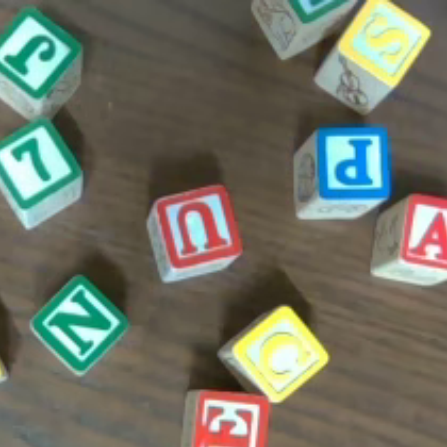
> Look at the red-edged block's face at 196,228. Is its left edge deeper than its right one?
no
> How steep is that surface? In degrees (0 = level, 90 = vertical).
1 deg
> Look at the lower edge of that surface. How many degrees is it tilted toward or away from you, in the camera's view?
toward by 14 deg
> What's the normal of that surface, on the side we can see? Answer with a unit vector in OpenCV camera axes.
x=0.21, y=-0.24, z=-0.95
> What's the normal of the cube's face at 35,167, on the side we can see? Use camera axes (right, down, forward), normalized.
x=0.20, y=-0.24, z=-0.95
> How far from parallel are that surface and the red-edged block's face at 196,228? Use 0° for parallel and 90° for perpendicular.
0 deg
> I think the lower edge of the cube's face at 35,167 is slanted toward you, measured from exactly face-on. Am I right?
yes
